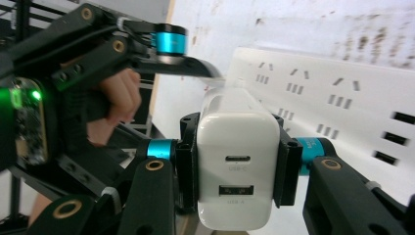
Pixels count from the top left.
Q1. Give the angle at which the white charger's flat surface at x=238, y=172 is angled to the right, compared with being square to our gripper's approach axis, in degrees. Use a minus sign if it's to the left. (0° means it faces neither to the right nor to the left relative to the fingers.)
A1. -1

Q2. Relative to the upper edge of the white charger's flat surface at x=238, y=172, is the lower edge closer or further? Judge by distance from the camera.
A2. further

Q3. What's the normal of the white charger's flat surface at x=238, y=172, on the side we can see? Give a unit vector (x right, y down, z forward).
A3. [-0.01, 0.28, -0.96]

